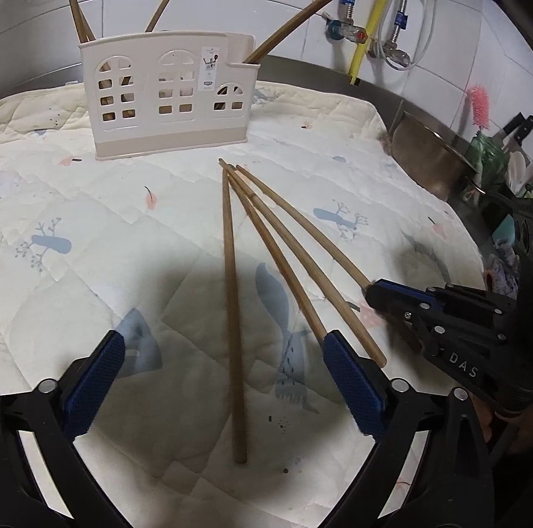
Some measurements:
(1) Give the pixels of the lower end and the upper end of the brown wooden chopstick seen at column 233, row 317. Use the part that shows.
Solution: column 240, row 463 and column 224, row 169
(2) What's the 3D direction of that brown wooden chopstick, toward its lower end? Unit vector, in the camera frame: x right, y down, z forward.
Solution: x=0.13, y=0.81, z=-0.58
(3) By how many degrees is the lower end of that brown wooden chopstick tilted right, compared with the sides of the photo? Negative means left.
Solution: 3
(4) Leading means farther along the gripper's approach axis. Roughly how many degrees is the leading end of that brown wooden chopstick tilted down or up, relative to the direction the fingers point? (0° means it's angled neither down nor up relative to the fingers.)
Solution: up by 38 degrees
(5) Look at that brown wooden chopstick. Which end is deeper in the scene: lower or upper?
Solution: upper
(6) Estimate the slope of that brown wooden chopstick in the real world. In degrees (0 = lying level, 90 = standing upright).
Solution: 1 degree
